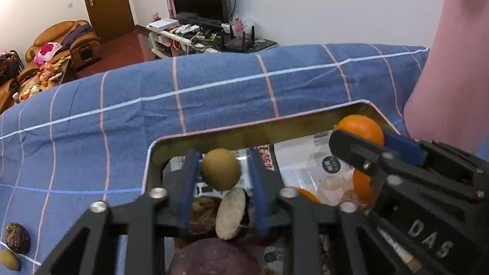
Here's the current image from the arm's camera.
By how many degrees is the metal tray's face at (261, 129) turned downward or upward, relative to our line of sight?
53 degrees downward
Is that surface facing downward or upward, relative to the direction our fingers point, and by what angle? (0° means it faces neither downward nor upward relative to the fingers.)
28 degrees downward
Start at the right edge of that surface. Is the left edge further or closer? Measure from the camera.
closer
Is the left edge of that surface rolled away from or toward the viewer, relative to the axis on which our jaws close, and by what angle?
8 degrees toward the viewer
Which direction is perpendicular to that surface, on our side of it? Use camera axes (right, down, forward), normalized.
[0.22, 0.79, -0.58]
